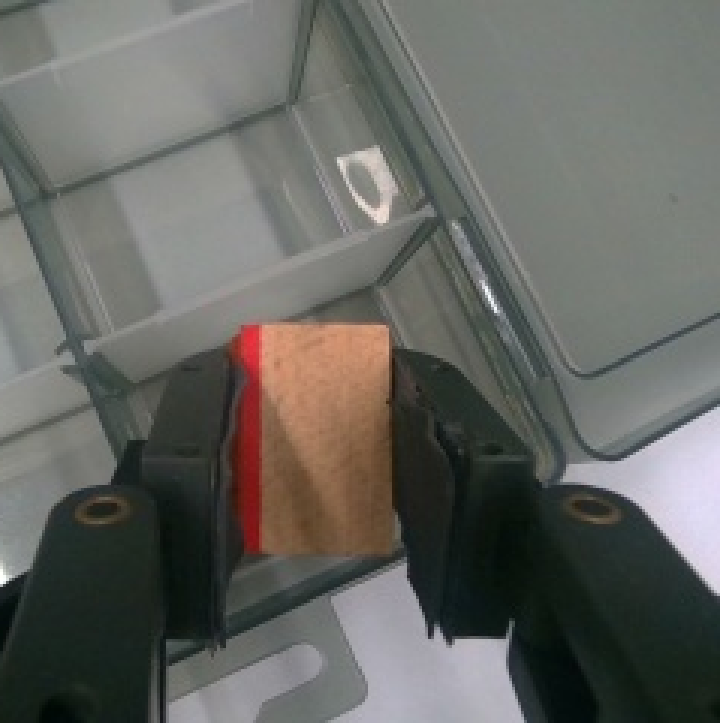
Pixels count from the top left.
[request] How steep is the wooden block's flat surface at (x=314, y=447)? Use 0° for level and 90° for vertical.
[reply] 9 degrees
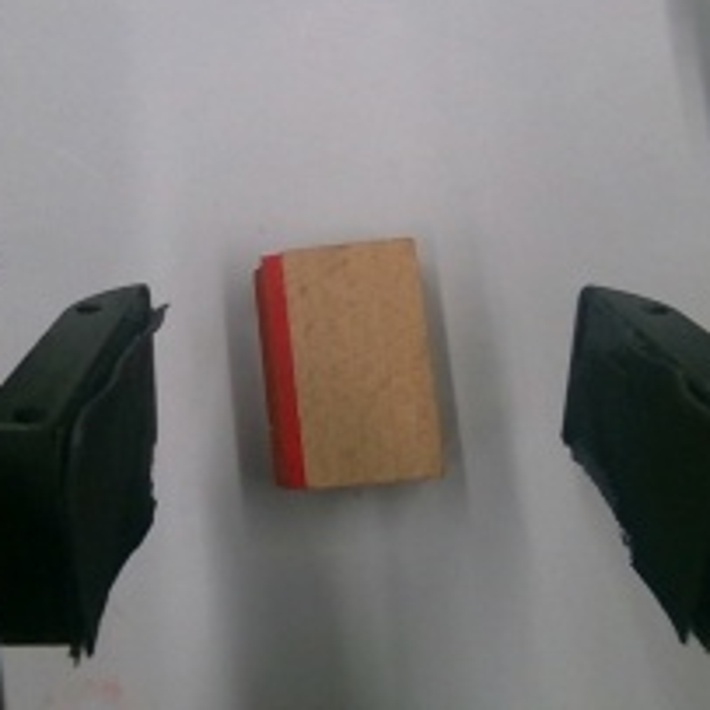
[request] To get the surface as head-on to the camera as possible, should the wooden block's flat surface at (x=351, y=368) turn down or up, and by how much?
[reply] turn it down by 2 degrees
